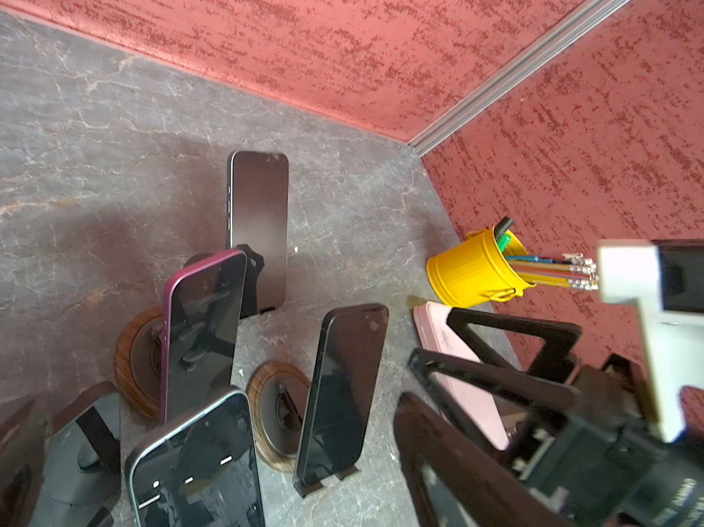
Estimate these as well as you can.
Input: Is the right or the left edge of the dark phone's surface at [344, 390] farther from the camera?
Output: The right edge.
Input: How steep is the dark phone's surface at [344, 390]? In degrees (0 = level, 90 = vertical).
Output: 41 degrees.
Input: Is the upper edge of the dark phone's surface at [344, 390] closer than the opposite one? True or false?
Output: True.
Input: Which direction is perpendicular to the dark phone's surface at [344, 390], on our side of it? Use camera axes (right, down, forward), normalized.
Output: (0.72, 0.29, -0.62)
